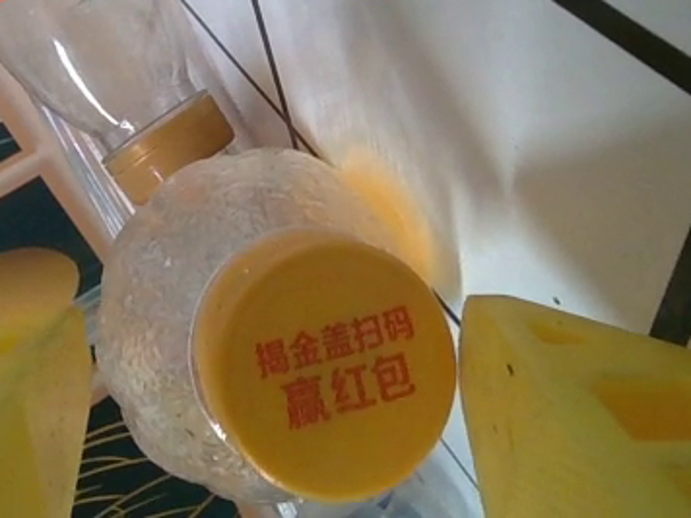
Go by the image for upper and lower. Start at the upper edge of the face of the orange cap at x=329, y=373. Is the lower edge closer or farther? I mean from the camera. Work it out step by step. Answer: Normal (right, down, forward): [0.20, 0.16, -0.97]
Result: Farther
